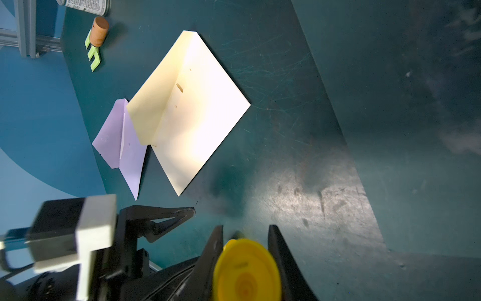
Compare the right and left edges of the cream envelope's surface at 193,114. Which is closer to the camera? The right edge.
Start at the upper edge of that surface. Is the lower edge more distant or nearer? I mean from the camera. More distant.
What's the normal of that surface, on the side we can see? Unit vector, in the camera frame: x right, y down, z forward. [-0.58, 0.25, -0.78]
